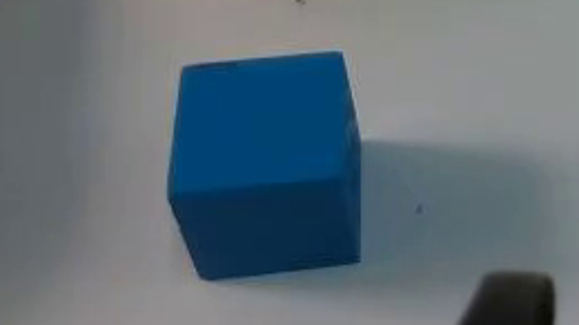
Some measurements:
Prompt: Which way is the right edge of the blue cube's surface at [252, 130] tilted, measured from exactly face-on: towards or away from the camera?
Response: Towards

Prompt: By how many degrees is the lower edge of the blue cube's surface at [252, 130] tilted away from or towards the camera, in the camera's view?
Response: 37° towards

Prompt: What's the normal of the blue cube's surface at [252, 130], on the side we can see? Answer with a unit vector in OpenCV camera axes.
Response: [-0.16, -0.58, -0.80]

